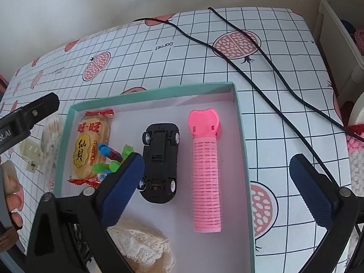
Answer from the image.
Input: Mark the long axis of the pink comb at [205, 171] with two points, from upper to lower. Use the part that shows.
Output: [204, 108] and [207, 232]
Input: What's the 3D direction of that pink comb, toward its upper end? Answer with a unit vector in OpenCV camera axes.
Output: [0.04, -0.96, 0.29]
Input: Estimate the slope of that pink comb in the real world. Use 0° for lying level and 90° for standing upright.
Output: 3 degrees
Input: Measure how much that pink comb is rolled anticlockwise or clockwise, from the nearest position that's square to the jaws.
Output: 2 degrees anticlockwise
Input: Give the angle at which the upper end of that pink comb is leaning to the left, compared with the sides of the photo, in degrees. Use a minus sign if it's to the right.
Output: 1
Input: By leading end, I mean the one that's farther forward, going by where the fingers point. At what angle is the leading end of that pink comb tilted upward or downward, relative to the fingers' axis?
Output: 47 degrees upward
